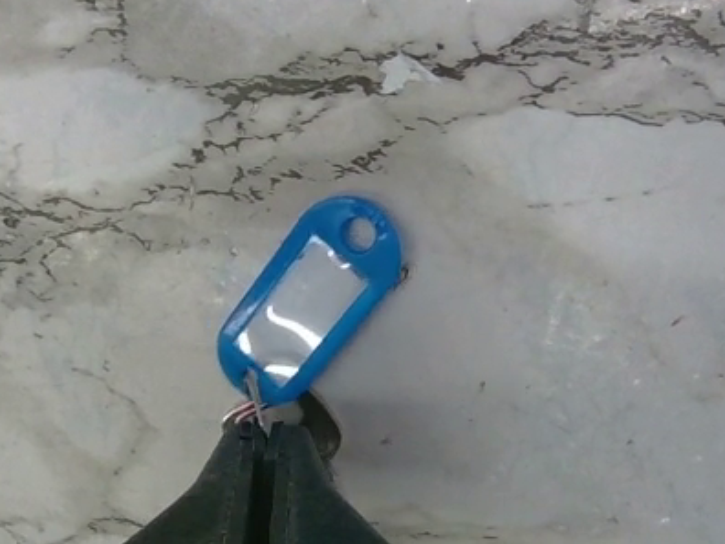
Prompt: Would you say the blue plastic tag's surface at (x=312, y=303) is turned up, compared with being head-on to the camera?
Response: Nope

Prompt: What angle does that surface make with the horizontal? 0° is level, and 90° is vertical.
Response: 5°

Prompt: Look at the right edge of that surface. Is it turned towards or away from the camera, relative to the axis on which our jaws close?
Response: Towards

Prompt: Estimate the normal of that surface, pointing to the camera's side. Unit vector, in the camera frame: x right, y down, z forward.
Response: (-0.15, 0.21, -0.97)

